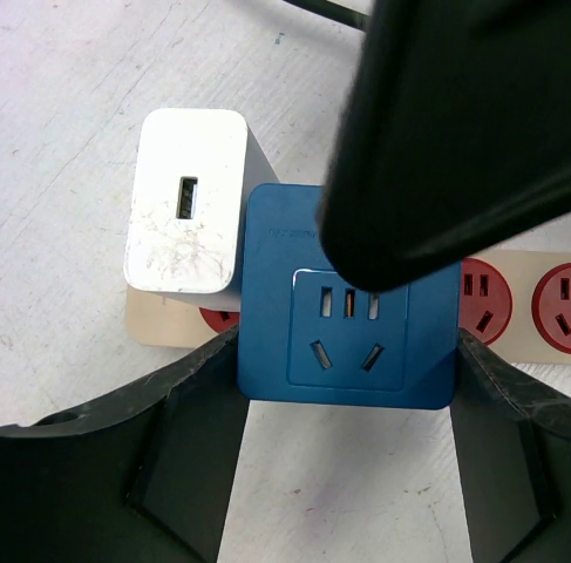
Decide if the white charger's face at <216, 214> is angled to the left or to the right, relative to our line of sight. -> To the left.
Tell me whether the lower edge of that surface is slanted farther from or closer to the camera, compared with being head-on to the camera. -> Closer to the camera.
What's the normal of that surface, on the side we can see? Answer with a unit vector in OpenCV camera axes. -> x=-0.18, y=-0.16, z=-0.97
